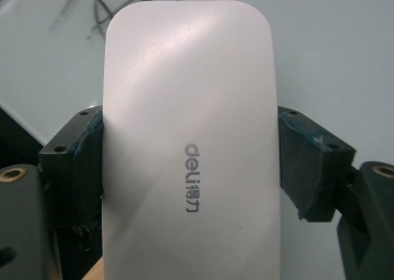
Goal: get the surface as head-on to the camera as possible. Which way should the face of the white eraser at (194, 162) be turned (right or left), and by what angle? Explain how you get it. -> Normal (right, down, forward): [0.08, -0.06, -0.99]
Result: Turn it left by 4 degrees.
